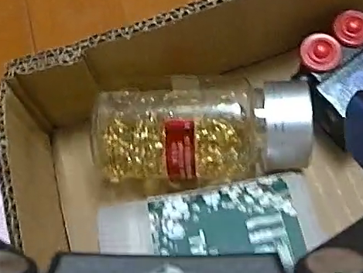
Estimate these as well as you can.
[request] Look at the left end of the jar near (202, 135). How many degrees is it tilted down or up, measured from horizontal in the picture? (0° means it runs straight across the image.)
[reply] Down by 4 deg.
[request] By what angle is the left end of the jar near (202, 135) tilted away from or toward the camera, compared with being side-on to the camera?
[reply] 0 deg.
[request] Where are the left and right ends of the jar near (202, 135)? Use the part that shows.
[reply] (91, 140) and (313, 125)
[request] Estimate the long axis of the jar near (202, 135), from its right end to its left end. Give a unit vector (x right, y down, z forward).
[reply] (-1.00, 0.06, 0.03)
